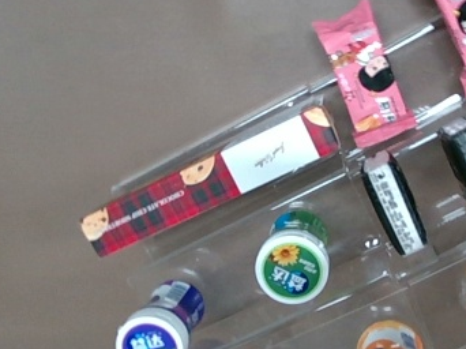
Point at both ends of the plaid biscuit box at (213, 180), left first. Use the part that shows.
(87, 241) and (332, 123)

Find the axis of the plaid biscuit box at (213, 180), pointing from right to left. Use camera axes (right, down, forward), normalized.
(-0.87, 0.42, 0.26)

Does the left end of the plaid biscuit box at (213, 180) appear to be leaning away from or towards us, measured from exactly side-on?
Away.

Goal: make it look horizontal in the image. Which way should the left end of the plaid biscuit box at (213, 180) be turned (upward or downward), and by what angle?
Turn it up by 26°.

